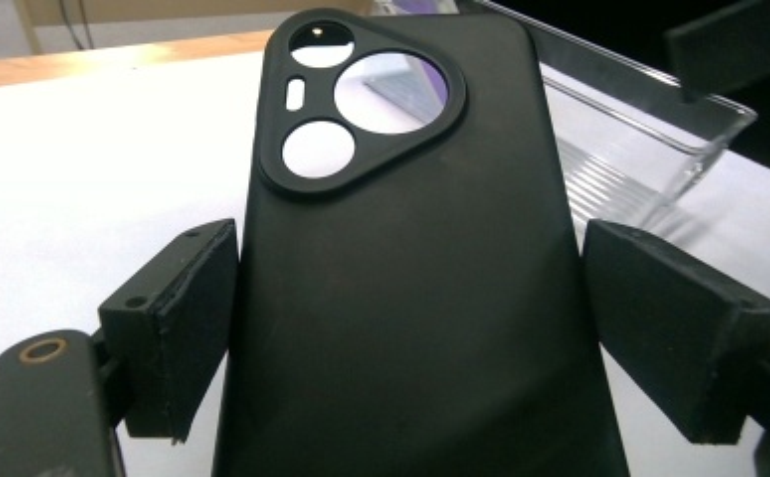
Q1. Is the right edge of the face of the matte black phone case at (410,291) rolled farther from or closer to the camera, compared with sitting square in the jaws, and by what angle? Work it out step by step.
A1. Normal (right, down, forward): [0.03, -0.42, -0.91]
Line between the fingertips: [1.00, 0.00, 0.05]
Result: closer by 1°

